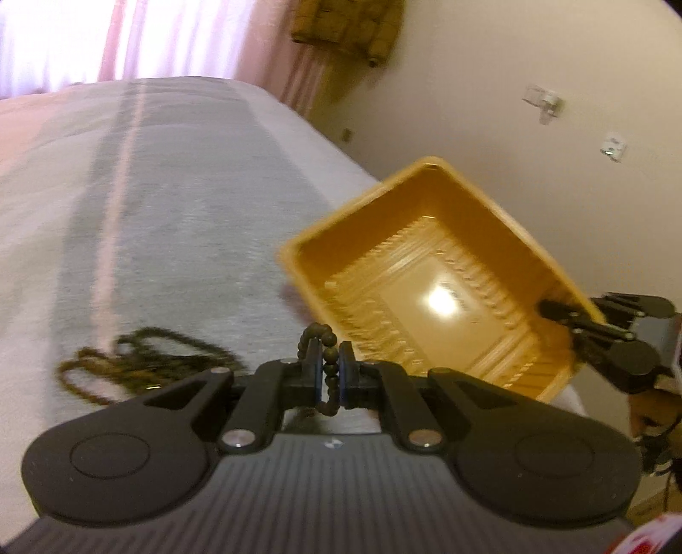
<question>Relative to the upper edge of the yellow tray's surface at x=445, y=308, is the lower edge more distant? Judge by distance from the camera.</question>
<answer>No</answer>
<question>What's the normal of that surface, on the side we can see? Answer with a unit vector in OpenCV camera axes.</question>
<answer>(-0.18, -0.46, -0.87)</answer>
